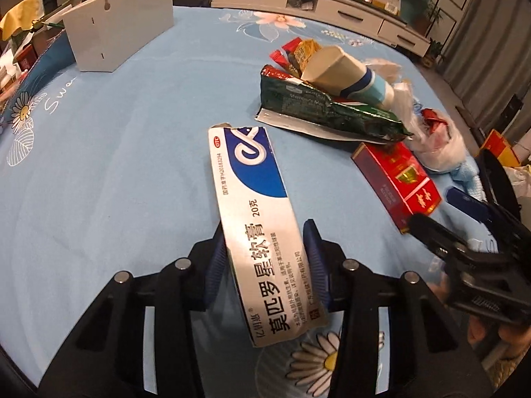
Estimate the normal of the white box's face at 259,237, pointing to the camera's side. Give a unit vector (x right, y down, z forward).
[0.20, -0.40, -0.89]
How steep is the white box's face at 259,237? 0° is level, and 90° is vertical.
4°.
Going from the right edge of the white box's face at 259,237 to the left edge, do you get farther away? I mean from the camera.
No.
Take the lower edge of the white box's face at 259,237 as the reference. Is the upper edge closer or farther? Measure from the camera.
Farther.
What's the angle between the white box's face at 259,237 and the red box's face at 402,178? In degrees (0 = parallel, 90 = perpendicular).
5°.
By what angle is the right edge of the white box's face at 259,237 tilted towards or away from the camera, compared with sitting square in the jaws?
11° away.
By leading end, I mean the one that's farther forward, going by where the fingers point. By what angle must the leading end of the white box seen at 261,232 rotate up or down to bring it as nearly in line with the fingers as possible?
Turn it 46° down.
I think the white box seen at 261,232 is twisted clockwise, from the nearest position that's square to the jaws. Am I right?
No.
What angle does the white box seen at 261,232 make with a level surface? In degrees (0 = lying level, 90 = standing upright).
0°.
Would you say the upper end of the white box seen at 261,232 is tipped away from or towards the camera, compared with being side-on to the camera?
Away.
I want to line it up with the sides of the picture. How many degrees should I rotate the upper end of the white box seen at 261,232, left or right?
Turn it 15° right.
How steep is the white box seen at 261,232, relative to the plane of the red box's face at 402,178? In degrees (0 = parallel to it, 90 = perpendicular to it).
1°.
